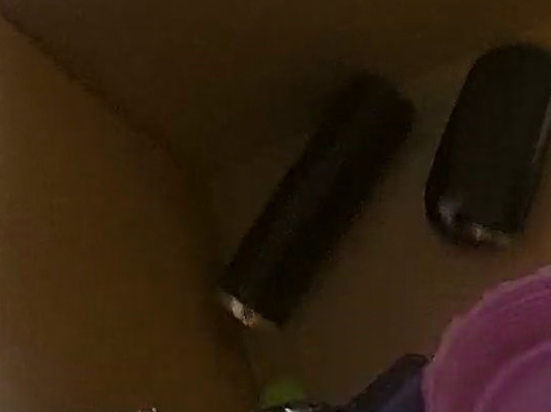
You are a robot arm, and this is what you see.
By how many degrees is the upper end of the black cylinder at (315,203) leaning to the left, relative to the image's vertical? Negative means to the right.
-32
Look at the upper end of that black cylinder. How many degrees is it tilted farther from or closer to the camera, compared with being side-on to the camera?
farther from the camera by 10 degrees
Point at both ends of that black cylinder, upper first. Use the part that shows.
(392,83) and (243,325)
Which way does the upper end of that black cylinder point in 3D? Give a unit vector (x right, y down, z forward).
[0.53, -0.83, 0.14]
